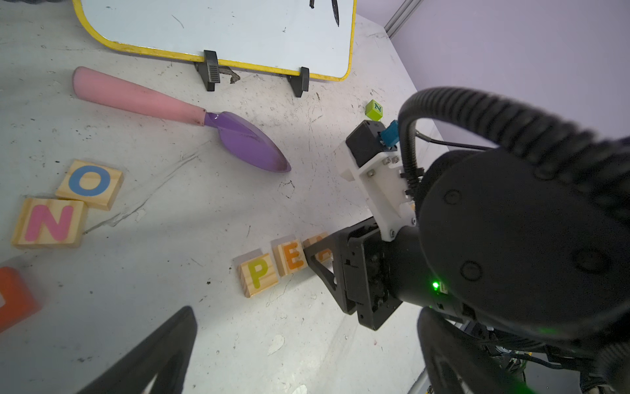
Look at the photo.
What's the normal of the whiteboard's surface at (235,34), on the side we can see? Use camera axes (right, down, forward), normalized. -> (0.62, 0.27, -0.73)
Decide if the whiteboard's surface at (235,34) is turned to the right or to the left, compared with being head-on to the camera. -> To the right
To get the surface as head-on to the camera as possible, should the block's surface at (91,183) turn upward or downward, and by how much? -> Turn it downward by 26 deg
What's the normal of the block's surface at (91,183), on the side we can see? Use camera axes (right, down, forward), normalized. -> (0.52, -0.39, -0.76)
